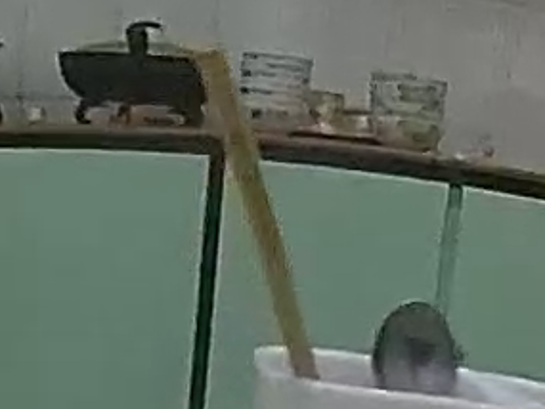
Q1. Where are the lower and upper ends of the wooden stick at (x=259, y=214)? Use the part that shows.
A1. (x=307, y=381) and (x=208, y=49)

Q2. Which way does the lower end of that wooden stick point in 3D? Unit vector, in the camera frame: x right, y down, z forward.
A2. (0.24, 0.91, 0.34)

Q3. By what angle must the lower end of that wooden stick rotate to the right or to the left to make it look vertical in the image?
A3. Turn it 17 degrees to the left

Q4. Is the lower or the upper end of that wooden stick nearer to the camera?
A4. The upper end

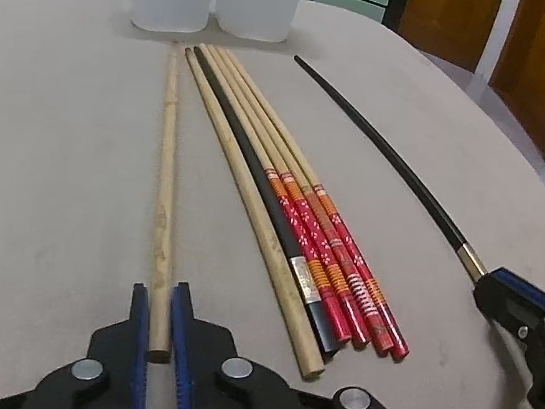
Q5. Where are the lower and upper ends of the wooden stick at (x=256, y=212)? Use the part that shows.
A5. (x=314, y=378) and (x=186, y=50)

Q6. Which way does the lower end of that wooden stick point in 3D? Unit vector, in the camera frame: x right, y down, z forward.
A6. (0.32, 0.72, -0.61)

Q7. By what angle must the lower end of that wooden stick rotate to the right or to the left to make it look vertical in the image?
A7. Turn it 21 degrees to the left

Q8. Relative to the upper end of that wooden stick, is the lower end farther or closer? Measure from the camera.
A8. Closer

